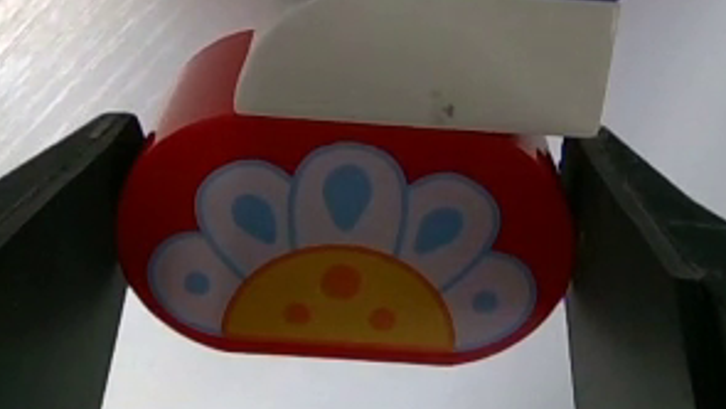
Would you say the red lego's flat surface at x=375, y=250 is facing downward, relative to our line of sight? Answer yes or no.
Yes.
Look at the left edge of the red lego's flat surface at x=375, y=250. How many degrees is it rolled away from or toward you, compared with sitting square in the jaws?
0°.
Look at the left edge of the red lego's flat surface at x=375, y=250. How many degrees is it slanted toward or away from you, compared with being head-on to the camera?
0°.
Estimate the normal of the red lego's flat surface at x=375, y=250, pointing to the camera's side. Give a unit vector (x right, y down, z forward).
(-0.01, 0.52, -0.85)
